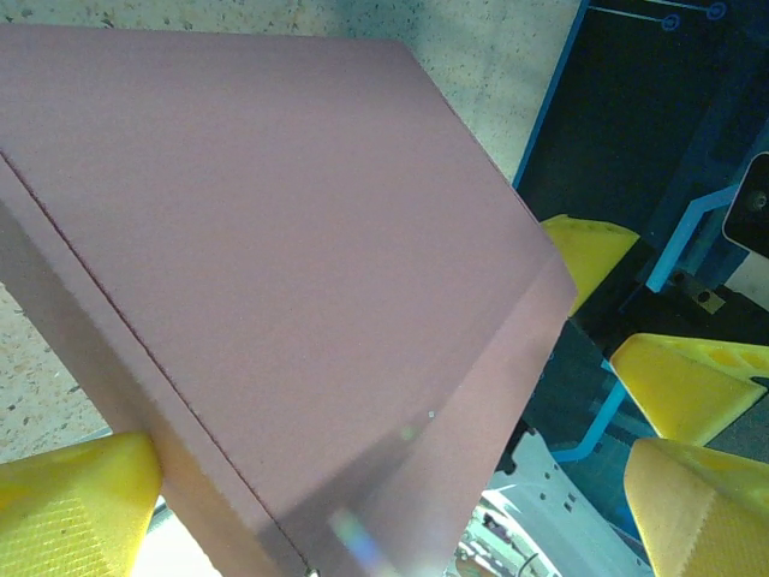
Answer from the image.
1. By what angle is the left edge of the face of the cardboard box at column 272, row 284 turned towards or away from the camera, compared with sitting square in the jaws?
38 degrees towards the camera
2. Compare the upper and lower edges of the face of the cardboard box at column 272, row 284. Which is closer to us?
the lower edge
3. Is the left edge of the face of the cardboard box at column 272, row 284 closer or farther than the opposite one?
closer
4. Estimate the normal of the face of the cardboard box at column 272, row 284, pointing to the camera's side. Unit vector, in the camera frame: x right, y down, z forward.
x=0.61, y=-0.43, z=-0.67
